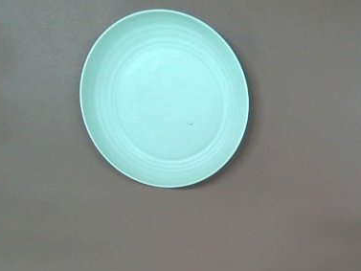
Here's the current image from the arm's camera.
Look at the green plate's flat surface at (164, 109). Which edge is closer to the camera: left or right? The right edge.
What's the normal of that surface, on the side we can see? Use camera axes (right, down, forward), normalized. x=-0.17, y=0.02, z=-0.99
